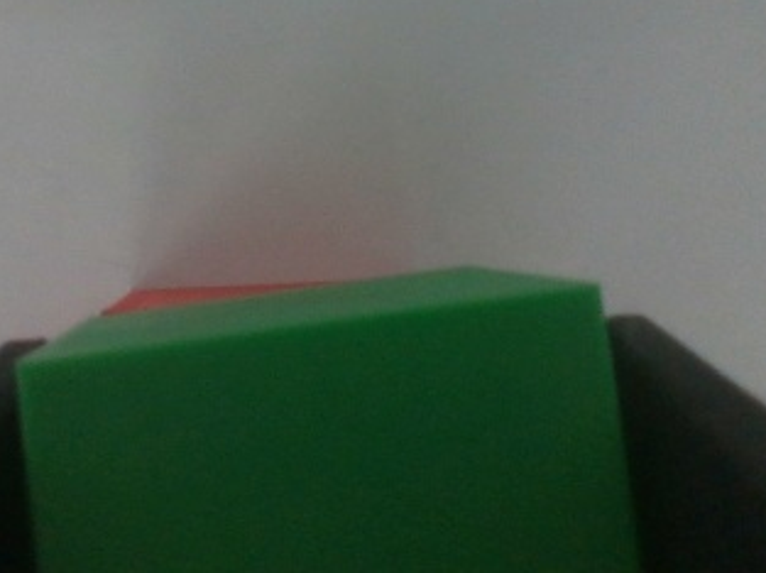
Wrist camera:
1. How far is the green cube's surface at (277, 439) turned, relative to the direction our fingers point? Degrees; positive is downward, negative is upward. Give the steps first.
Normal (right, down, forward): [0.17, -0.01, -0.99]
Fingers: [-0.07, -0.49, 0.87]
Result: -30
